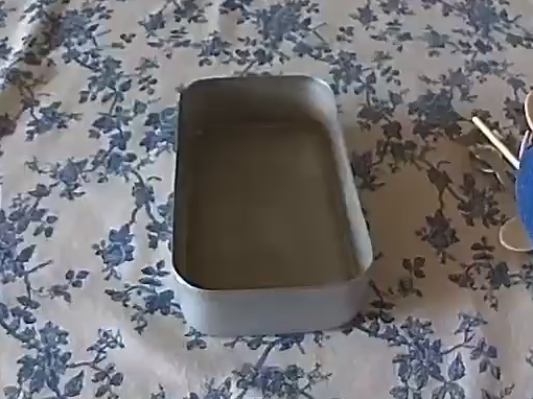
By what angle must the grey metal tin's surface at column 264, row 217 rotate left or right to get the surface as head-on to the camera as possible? turn it 2 degrees left
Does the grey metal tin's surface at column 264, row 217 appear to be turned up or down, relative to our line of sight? up
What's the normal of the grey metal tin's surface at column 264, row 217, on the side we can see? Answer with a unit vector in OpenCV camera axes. (0.02, -0.66, -0.75)
